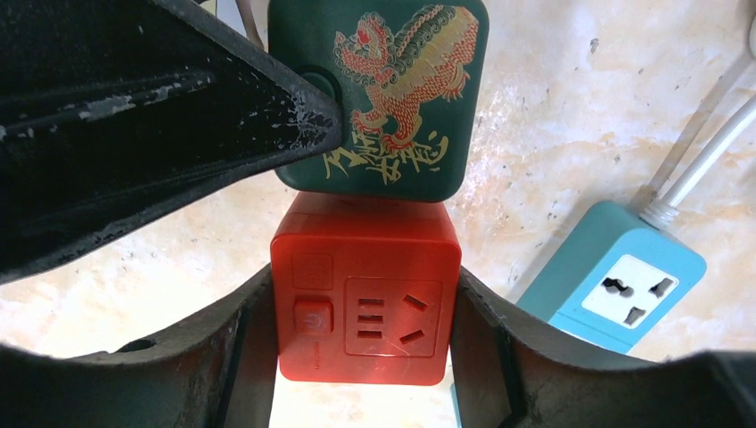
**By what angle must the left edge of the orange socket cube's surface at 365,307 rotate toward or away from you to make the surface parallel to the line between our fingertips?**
0 degrees

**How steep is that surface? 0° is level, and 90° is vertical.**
5 degrees

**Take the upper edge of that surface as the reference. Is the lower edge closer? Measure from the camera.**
no

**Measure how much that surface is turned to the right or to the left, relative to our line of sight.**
left by 2 degrees

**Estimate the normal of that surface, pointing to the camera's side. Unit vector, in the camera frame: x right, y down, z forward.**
x=0.00, y=0.34, z=-0.94

